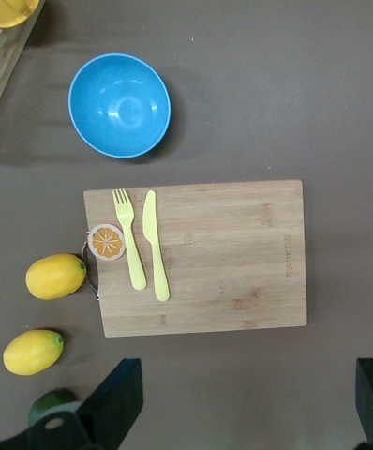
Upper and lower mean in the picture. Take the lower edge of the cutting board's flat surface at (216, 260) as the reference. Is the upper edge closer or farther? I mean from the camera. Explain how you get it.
Normal (right, down, forward): x=-0.19, y=0.17, z=-0.97
Result: closer
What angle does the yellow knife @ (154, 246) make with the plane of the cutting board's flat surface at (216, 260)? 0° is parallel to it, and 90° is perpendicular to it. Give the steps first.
Ends: lower (164, 300); upper (145, 191)
Axis, upper to lower (right, down, forward): x=0.15, y=0.98, z=0.14
Other normal: x=-0.19, y=0.17, z=-0.97
Result: 1 deg
